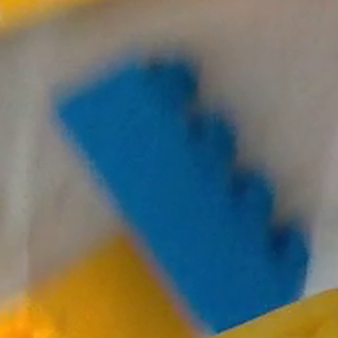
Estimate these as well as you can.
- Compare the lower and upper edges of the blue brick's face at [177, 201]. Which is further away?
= Lower
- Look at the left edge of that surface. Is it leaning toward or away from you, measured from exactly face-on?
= Away
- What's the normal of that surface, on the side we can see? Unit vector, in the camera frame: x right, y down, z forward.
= x=-0.17, y=0.18, z=-0.97
